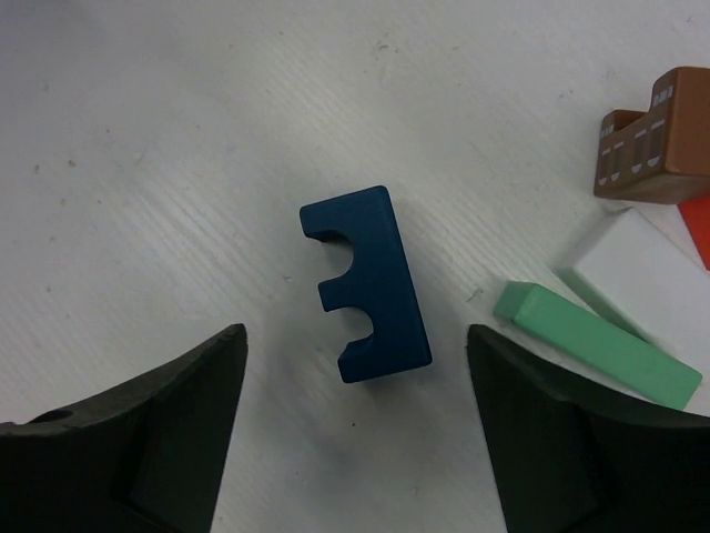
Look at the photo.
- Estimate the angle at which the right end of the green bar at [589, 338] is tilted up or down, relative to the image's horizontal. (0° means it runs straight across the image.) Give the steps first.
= Ends: right [692, 395]; left [504, 291]
Result: 29° down
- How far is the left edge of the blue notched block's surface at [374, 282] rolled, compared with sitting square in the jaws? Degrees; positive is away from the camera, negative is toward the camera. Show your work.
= Normal (right, down, forward): (-0.15, 0.00, -0.99)
Line between the fingertips: (1.00, 0.00, -0.02)
Result: 7
